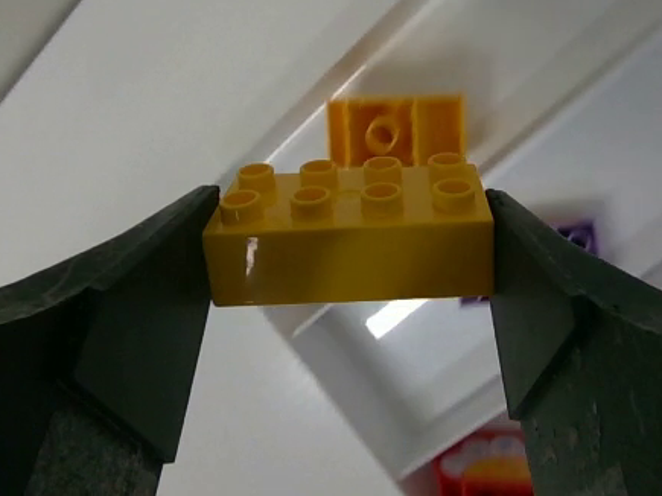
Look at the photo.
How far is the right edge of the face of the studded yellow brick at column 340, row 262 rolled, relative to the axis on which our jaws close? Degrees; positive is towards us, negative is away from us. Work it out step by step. Normal (right, down, forward): (-0.09, 0.50, -0.86)
Line between the fingertips: (1.00, 0.01, -0.08)
Result: 1
